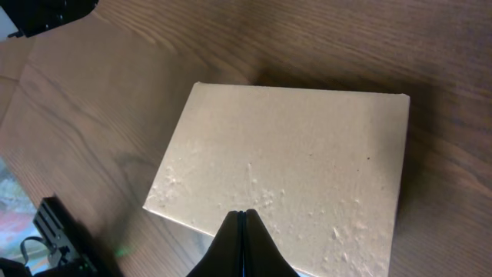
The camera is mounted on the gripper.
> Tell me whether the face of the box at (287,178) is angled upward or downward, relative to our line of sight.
Up.
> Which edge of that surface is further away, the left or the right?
The left edge.
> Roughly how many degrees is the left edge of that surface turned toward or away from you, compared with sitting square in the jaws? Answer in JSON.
{"direction": "away", "degrees": 27}
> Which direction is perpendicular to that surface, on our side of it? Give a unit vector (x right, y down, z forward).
x=-0.46, y=-0.34, z=-0.82
